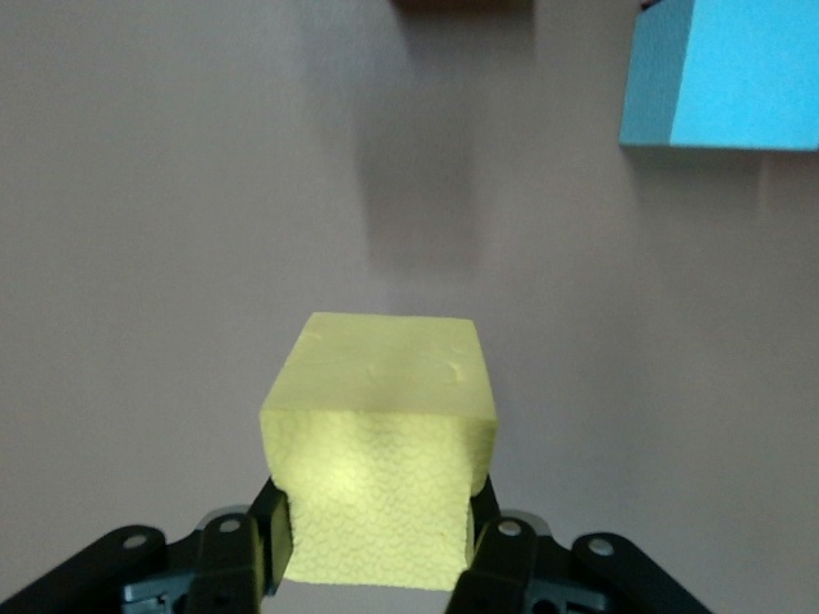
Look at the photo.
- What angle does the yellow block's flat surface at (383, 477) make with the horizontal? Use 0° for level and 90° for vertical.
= 1°
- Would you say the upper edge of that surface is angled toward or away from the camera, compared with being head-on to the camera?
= toward the camera
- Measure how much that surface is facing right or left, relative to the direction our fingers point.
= 2° left
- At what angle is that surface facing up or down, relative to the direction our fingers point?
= 16° down
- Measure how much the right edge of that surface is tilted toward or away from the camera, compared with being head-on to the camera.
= 6° toward the camera
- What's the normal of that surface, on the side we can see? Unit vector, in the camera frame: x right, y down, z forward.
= (-0.04, 0.35, -0.94)
